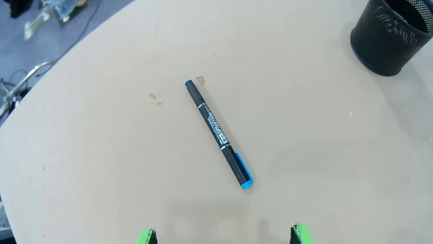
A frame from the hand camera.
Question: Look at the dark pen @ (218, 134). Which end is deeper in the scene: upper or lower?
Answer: upper

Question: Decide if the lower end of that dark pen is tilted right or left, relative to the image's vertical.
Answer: right

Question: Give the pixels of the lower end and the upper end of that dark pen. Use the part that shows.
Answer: (250, 187) and (186, 80)

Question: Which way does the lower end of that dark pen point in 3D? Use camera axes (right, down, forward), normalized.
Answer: (0.49, 0.82, -0.30)

